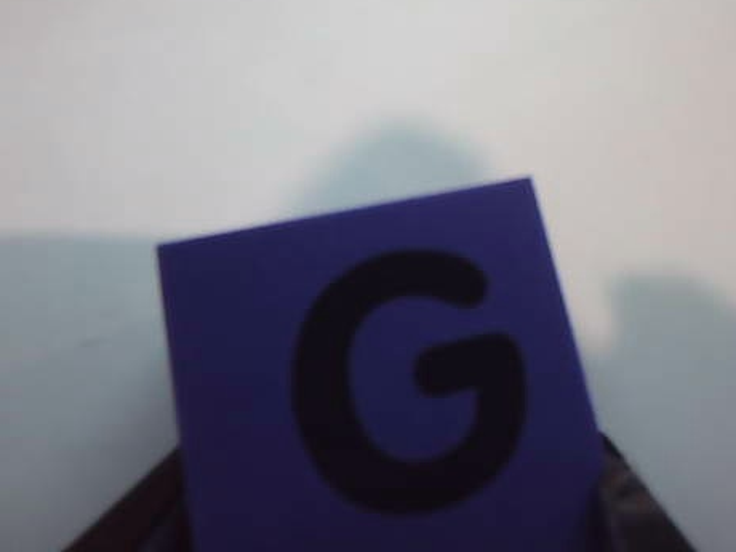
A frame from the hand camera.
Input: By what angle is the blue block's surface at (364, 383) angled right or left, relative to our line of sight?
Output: right by 2°
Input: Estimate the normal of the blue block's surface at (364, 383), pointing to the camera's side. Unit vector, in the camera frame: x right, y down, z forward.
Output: [0.04, -0.14, -0.99]
